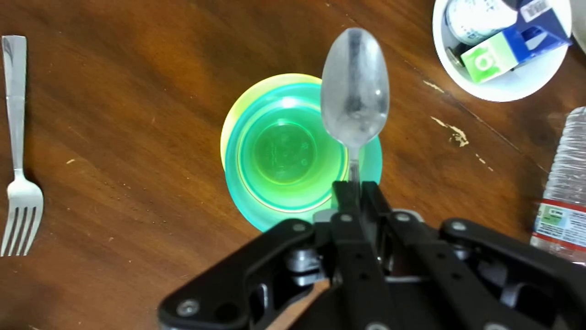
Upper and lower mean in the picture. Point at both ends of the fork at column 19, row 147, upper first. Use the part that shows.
column 11, row 34 and column 26, row 255
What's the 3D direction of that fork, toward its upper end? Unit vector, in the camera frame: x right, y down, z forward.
[-0.01, -1.00, -0.06]
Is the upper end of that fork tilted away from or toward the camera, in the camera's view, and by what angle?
0°.
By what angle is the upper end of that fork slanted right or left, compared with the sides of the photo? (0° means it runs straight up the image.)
4° left.
